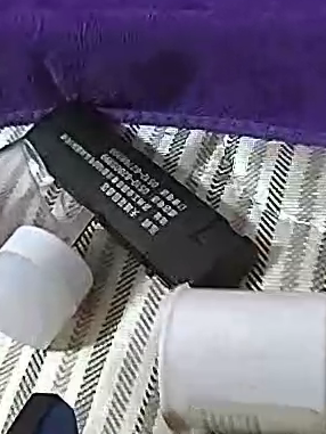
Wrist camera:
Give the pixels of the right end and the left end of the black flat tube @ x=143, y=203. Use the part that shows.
x=247, y=290 and x=42, y=114
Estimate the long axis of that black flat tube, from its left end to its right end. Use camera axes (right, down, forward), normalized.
(0.61, 0.51, -0.61)
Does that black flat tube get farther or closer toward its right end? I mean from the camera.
Closer.
